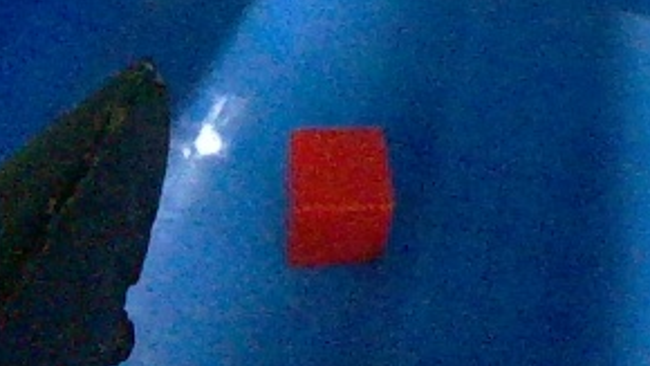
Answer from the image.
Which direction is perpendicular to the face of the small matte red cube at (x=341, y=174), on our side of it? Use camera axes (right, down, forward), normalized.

[0.07, -0.58, -0.81]

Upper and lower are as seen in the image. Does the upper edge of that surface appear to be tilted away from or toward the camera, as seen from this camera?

away

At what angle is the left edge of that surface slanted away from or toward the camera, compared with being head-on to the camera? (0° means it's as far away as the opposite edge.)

6 degrees toward

